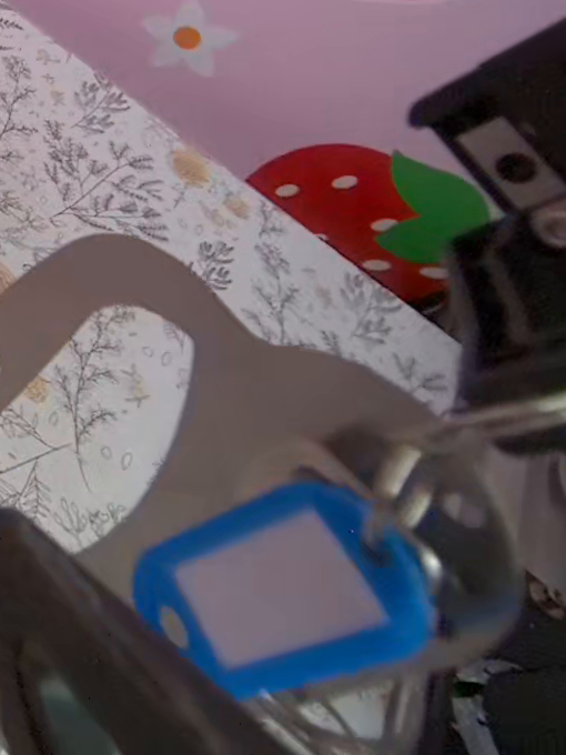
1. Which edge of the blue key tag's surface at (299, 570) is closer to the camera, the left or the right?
The right edge
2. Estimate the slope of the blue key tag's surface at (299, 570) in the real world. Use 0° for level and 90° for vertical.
87°
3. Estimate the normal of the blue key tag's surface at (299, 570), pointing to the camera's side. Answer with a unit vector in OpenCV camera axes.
(-0.62, -0.07, -0.78)
